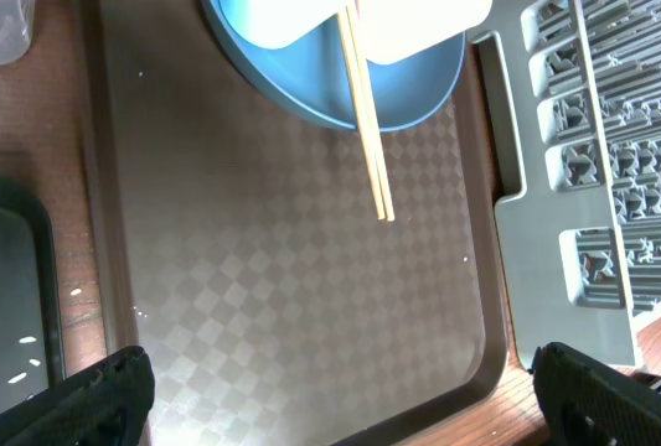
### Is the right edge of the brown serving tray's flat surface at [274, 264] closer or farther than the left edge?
Farther

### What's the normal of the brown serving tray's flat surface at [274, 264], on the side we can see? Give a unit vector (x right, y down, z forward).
(0.50, -0.09, -0.86)

